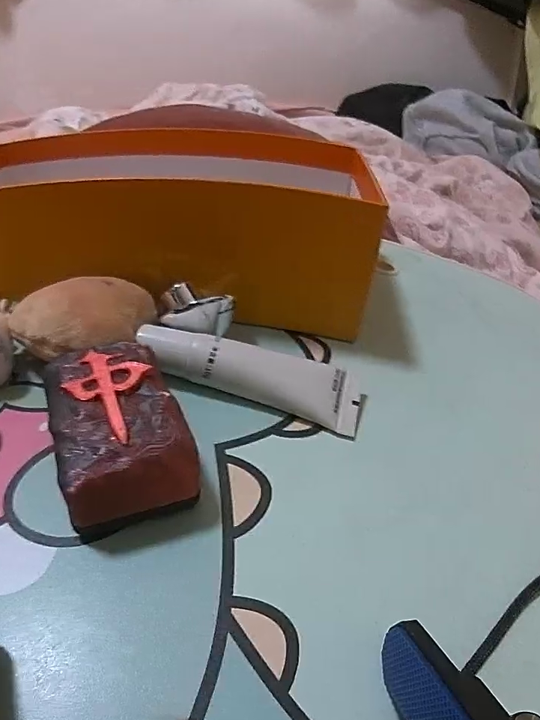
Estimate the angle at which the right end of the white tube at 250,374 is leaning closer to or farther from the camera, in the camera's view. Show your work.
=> Ends: right 364,413; left 135,341
Axis, left to right (right, down, forward): x=0.95, y=0.30, z=0.03
Result: 0°
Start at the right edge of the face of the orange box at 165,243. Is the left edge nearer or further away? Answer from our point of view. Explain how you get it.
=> Normal (right, down, forward): x=-0.09, y=0.61, z=-0.79
Result: further away
